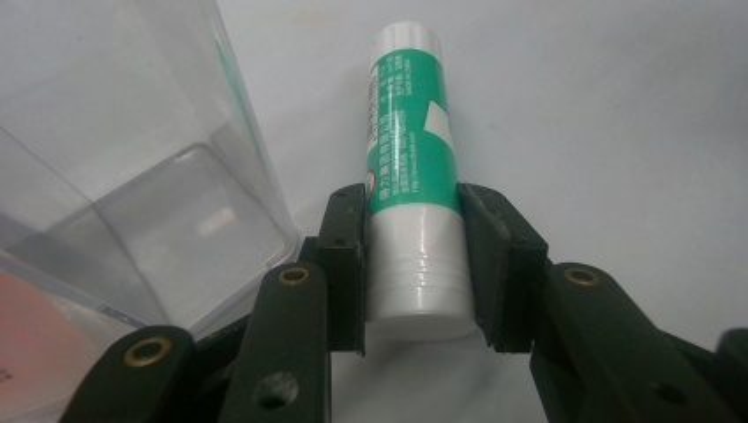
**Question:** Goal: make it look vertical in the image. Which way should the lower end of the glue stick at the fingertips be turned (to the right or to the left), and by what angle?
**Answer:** Turn it to the left by 3°

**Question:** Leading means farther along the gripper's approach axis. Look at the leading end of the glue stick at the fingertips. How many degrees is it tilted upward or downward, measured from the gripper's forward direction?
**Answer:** Upward by 42°

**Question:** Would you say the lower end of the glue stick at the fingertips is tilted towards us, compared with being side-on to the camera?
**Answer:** Yes

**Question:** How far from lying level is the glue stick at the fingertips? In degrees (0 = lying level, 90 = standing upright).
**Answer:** 0°

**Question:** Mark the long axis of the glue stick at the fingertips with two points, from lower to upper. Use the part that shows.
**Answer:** (418, 341) and (404, 22)

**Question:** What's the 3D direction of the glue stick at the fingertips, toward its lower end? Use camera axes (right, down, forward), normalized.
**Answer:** [-0.01, 0.86, -0.51]

